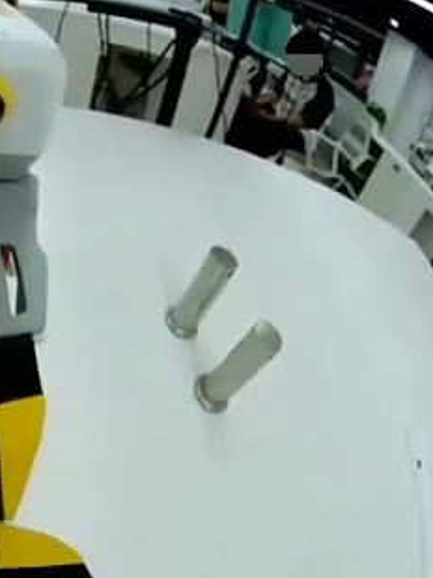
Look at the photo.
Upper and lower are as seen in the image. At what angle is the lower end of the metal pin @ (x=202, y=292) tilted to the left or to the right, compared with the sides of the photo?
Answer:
Left by 33°
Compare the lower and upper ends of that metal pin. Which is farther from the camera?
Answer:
Lower
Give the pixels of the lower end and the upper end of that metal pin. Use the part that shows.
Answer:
(x=173, y=334) and (x=228, y=250)
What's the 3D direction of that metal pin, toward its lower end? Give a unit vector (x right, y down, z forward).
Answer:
[-0.51, 0.68, 0.53]
